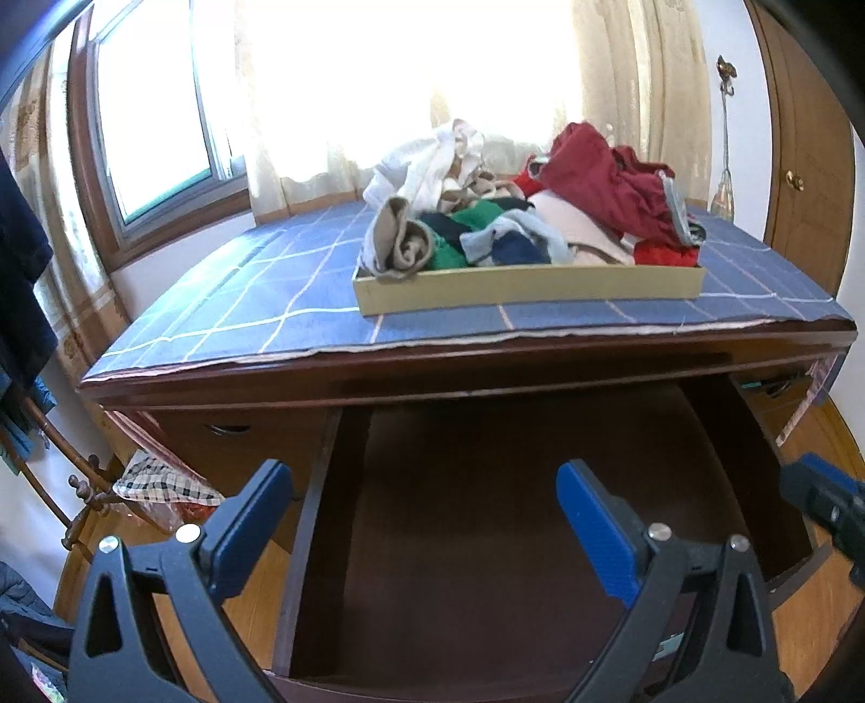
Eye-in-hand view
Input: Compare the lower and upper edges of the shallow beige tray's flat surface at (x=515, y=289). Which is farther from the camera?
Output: Lower.
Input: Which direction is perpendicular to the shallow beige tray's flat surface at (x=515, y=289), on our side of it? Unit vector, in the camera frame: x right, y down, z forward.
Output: x=0.00, y=0.66, z=-0.75
